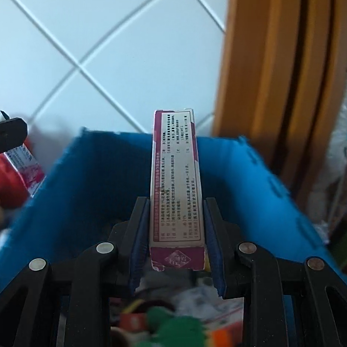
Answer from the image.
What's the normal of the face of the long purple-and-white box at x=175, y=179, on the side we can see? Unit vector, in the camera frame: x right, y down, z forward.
[-0.01, -0.53, -0.85]

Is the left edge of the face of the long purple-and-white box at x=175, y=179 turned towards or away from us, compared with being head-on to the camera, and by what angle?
0°

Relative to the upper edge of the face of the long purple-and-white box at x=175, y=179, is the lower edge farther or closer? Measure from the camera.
Closer

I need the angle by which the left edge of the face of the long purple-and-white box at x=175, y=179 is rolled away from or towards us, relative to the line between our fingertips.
0°

